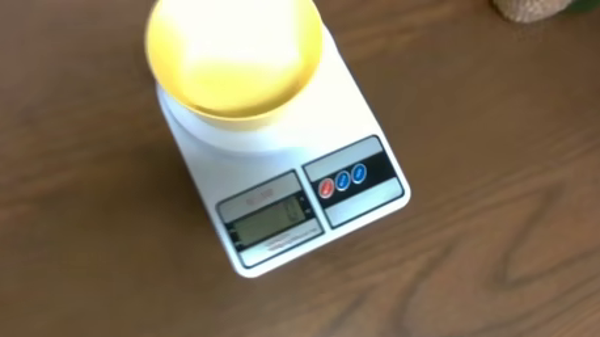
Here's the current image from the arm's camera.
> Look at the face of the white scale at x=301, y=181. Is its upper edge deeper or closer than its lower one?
deeper
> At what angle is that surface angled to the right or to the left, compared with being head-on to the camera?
right by 7 deg
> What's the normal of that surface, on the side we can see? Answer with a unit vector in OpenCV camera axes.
[0.11, -0.27, -0.96]
